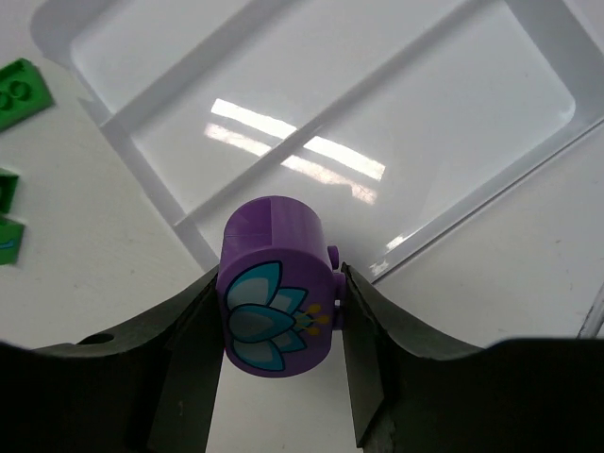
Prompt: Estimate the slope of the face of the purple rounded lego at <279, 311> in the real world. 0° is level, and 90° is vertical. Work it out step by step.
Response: Normal (right, down, forward): x=0.06, y=0.44, z=-0.90
Up: x=-0.08, y=0.09, z=-0.99
Result: 22 deg

